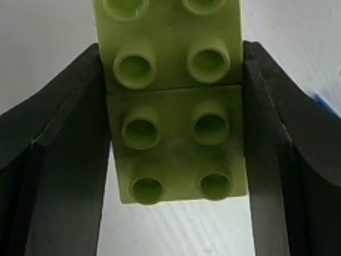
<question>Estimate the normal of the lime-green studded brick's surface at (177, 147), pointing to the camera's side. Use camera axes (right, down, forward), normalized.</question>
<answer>[-0.03, 0.51, -0.86]</answer>
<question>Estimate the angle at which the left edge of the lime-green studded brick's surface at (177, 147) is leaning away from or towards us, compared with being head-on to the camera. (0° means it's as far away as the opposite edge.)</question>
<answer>Away by 1°</answer>
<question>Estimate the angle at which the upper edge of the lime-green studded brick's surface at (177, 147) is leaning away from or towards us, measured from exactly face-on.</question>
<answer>Towards by 32°</answer>
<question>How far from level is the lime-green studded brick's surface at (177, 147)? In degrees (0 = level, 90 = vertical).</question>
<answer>21°</answer>
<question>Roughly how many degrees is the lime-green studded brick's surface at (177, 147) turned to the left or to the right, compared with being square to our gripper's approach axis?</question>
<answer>Right by 1°</answer>
